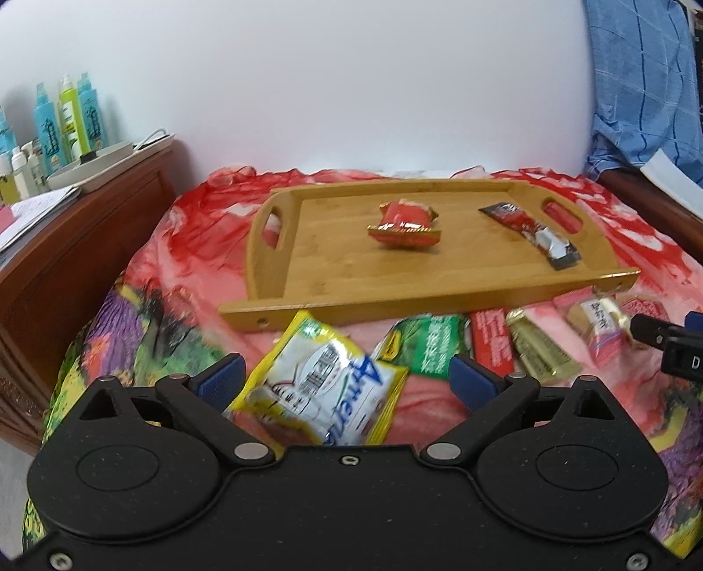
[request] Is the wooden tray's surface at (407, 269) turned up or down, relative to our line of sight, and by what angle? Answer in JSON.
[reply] {"direction": "up", "degrees": 56}
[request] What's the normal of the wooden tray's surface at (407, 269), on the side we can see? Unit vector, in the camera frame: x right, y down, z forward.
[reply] [-0.05, -0.80, -0.59]
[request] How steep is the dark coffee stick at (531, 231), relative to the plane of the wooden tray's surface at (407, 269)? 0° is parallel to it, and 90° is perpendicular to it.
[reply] 3 degrees
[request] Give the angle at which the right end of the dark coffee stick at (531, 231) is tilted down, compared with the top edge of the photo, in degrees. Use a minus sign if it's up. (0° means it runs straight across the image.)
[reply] 35
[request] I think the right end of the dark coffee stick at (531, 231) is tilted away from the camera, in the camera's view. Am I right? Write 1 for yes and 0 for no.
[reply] 0
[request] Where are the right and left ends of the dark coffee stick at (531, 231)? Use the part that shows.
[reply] (577, 264) and (484, 199)
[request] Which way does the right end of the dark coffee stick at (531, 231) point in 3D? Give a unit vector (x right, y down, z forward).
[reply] [0.20, 0.54, -0.82]
